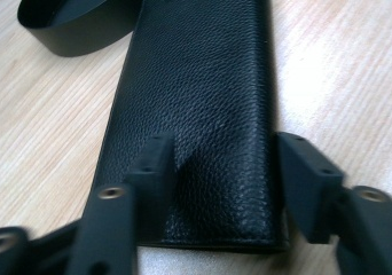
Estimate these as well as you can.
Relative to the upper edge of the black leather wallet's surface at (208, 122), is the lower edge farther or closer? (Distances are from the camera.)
closer
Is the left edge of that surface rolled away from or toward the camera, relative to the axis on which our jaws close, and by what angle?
21 deg away
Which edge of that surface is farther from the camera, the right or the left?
left
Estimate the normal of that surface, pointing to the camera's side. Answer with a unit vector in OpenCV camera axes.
x=-0.38, y=-0.44, z=-0.81
